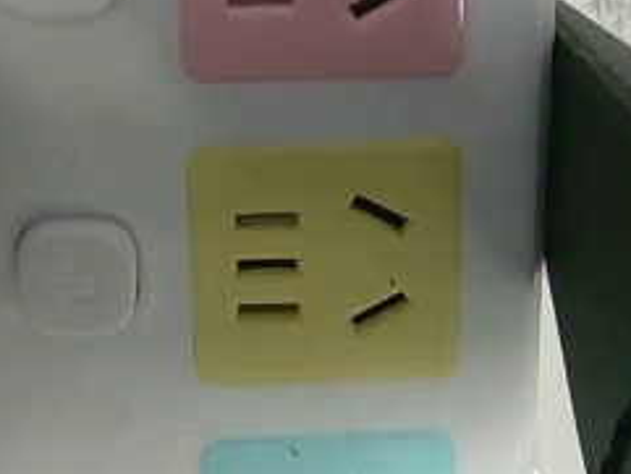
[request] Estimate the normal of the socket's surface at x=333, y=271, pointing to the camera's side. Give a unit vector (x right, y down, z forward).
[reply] [0.05, 0.49, -0.87]
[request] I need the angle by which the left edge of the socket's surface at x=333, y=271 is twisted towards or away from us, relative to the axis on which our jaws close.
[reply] 0°
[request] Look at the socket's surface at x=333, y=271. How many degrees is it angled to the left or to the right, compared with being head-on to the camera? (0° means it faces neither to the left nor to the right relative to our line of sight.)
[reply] 4° right
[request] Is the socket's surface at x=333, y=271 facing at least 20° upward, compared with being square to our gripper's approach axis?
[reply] yes
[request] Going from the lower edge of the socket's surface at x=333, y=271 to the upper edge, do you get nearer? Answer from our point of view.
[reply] yes
